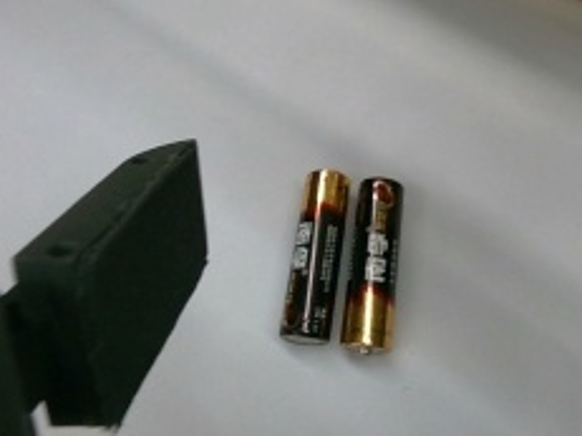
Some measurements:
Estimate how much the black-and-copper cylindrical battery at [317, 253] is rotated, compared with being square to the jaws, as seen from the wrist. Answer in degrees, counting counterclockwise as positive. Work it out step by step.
Ends: upper [330, 169]; lower [303, 343]
Axis, lower to upper (right, down, forward): [0.16, -0.94, 0.30]
Fingers: [0.13, -0.44, 0.89]
Result: -8
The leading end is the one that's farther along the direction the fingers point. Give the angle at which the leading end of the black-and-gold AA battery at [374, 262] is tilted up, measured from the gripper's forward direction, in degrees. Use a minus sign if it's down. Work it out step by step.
Ends: upper [381, 177]; lower [366, 354]
Axis, lower to upper (right, down, forward): [0.14, -0.94, 0.30]
Fingers: [0.13, -0.44, 0.89]
Result: 45
